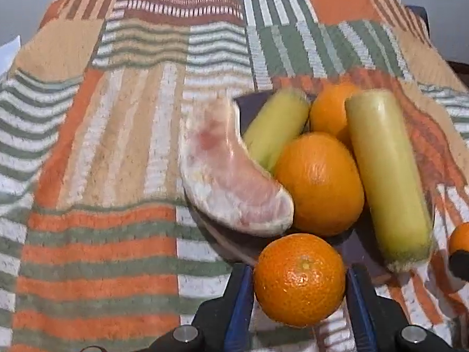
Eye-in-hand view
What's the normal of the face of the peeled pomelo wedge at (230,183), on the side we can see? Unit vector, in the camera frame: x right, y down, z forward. [-0.25, -0.53, -0.81]
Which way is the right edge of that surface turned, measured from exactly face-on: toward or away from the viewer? toward the viewer
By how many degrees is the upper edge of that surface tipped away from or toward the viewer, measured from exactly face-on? away from the viewer by 32 deg
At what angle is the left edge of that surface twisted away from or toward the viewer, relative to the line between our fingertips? away from the viewer by 5 deg
